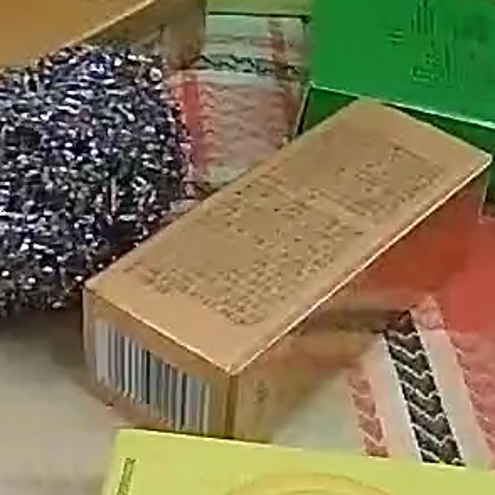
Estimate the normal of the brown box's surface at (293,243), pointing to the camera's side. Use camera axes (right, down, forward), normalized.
[0.11, -0.74, -0.66]

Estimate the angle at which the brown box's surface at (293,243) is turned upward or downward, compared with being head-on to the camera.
Up by 49 deg

